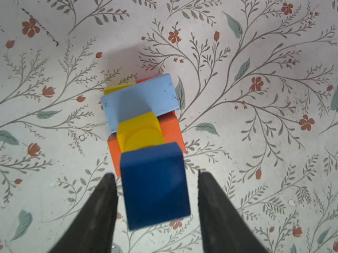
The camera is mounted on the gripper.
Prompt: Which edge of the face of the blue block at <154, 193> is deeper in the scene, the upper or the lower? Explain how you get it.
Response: Normal (right, down, forward): [0.16, 0.25, -0.96]
Result: Lower.

